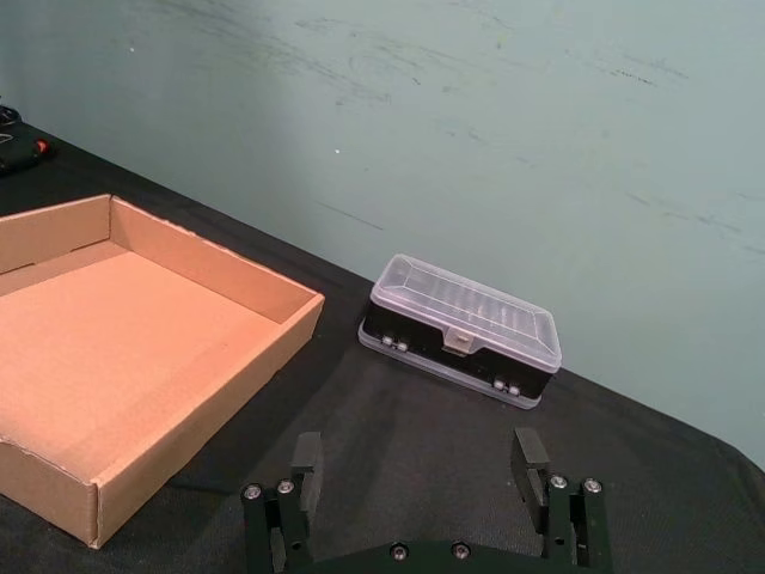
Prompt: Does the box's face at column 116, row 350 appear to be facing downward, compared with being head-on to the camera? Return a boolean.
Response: false

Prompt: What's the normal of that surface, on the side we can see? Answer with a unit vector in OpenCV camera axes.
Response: [0.31, -0.84, -0.44]

